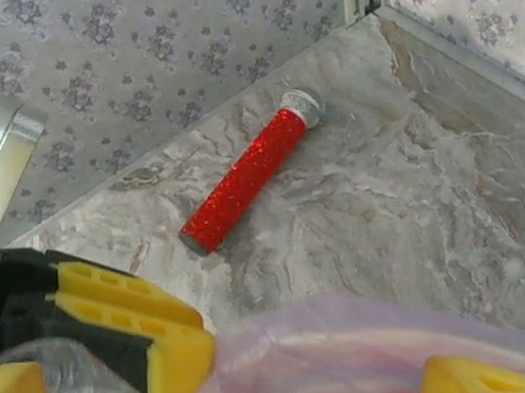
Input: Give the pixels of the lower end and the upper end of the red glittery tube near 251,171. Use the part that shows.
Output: 190,248 and 312,94
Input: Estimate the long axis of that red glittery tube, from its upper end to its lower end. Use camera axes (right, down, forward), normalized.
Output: [-0.58, 0.75, -0.32]
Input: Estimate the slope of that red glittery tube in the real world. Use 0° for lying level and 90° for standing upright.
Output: 4°
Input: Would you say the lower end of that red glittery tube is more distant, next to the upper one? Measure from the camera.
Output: no
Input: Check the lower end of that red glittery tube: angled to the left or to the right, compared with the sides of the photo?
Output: to the left
